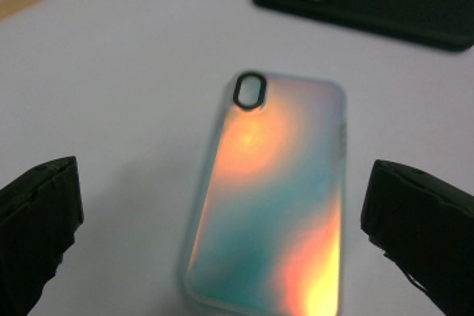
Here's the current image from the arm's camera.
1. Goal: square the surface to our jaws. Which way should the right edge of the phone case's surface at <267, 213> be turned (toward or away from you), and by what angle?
Turn it 3° away from me
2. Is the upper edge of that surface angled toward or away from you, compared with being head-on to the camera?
Away
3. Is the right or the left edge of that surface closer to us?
Left
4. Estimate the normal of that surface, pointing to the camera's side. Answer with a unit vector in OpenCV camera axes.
[0.09, -0.45, -0.89]
